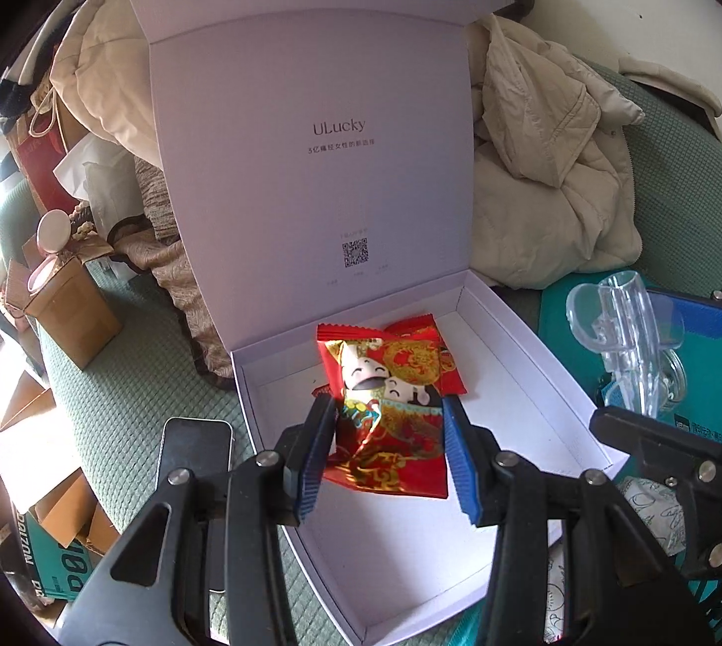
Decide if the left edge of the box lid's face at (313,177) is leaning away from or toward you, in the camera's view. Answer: toward
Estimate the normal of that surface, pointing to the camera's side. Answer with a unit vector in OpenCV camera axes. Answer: [0.40, 0.50, -0.77]
